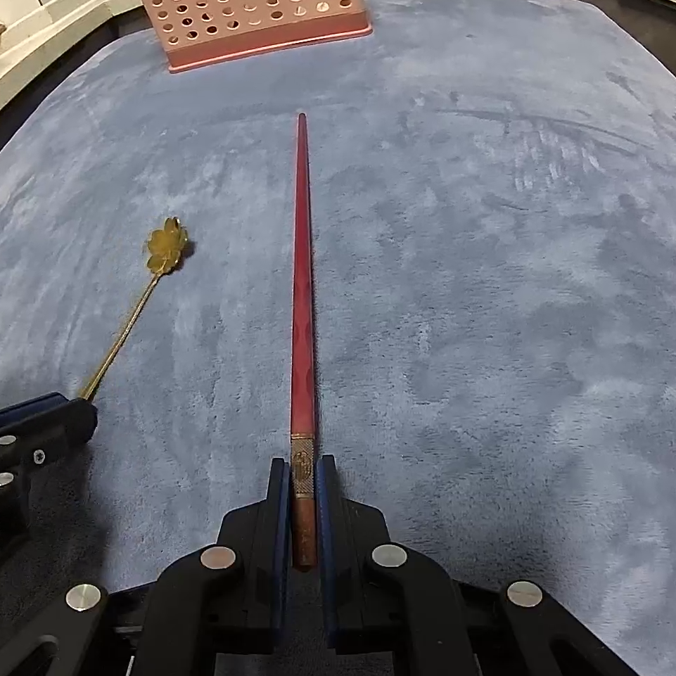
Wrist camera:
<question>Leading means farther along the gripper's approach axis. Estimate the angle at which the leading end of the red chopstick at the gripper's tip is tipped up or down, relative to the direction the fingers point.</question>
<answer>43° up</answer>
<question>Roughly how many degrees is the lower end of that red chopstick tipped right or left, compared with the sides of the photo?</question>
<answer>0°</answer>
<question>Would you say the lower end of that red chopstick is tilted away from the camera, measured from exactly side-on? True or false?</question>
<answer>False</answer>
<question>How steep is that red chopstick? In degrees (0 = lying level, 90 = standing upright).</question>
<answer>4°</answer>
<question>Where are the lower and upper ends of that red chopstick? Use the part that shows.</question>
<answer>(304, 570) and (302, 113)</answer>
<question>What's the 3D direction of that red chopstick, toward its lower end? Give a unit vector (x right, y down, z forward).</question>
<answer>x=0.05, y=0.82, z=-0.58</answer>
